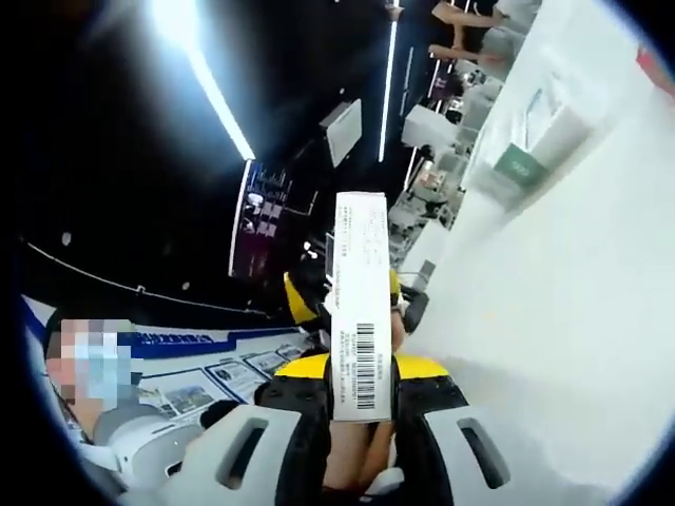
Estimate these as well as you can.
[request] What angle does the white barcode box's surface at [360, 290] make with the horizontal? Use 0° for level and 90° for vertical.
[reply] 90 degrees
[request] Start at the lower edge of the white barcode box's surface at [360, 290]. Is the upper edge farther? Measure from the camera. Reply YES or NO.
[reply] YES
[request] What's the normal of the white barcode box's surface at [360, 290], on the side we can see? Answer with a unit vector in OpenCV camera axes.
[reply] x=-0.08, y=-0.37, z=-0.93
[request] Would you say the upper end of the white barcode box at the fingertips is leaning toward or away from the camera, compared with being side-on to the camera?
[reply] away
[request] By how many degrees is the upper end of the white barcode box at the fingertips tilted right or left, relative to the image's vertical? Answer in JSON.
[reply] {"direction": "none", "degrees": 0}
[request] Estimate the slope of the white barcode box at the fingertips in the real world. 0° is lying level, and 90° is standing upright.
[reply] 29 degrees
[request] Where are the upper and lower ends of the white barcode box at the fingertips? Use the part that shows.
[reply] [360, 192] and [362, 421]
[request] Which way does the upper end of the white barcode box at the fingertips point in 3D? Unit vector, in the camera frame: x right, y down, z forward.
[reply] x=0.03, y=-0.93, z=0.38
